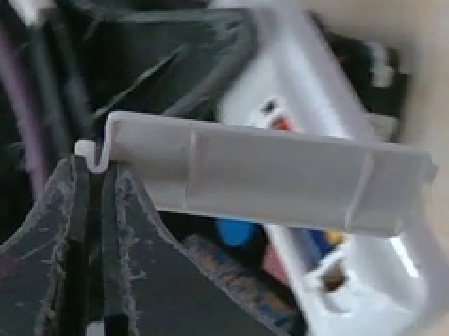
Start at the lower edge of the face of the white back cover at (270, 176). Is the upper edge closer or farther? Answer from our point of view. closer
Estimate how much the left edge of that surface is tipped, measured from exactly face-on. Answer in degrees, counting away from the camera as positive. -7
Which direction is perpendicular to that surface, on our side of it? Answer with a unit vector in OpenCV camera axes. (0.06, 0.30, -0.95)
